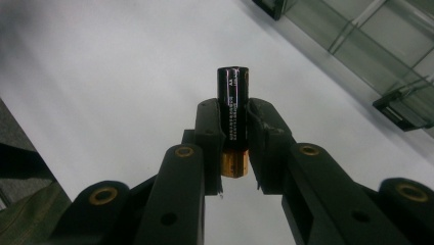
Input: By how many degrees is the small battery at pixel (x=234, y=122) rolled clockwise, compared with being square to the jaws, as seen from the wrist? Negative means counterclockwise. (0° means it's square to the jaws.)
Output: -4
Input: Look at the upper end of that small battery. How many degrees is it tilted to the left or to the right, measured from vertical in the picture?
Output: 3 deg left
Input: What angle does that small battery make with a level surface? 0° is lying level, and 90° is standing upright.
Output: 22 deg
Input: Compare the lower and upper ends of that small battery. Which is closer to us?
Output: upper
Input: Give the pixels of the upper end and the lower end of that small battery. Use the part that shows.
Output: (x=231, y=67) and (x=237, y=177)
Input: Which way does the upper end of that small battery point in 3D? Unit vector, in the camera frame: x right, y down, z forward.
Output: [-0.07, -0.96, -0.26]
